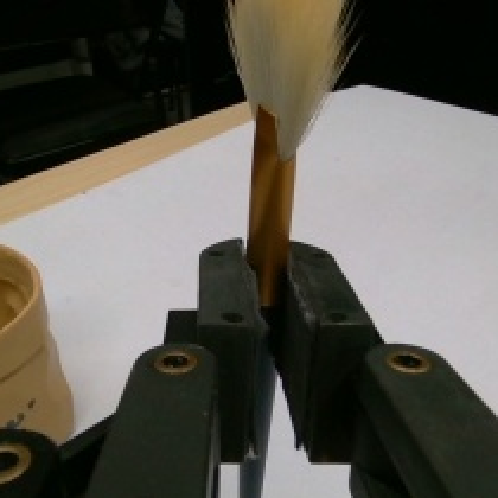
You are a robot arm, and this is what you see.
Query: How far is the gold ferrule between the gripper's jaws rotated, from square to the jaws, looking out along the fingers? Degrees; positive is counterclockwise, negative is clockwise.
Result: 0
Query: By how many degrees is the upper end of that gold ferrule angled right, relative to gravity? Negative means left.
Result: -2
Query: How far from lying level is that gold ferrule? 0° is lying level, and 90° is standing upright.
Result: 77 degrees
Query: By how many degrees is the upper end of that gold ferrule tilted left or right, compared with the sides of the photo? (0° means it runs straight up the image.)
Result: 2 degrees right
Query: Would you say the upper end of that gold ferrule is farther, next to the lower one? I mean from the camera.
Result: nope
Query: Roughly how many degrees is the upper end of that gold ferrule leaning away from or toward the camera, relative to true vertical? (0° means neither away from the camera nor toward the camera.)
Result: 13 degrees away
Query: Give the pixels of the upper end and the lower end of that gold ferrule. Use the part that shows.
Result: [272, 107] and [267, 304]
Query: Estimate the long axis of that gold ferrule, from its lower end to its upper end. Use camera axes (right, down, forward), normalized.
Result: [0.01, -0.93, -0.36]
